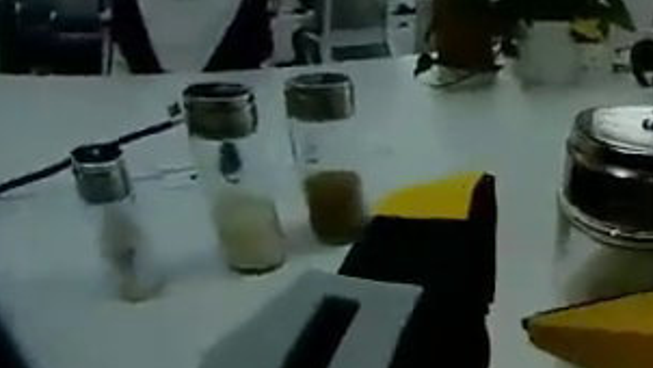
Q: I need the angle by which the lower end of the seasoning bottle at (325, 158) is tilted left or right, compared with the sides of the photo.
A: right by 9°
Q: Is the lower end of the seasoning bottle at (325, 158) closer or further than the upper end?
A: further
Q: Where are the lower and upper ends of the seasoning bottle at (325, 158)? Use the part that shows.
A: (343, 243) and (315, 72)
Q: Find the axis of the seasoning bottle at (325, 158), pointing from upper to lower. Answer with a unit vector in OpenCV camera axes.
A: (0.12, 0.91, 0.39)
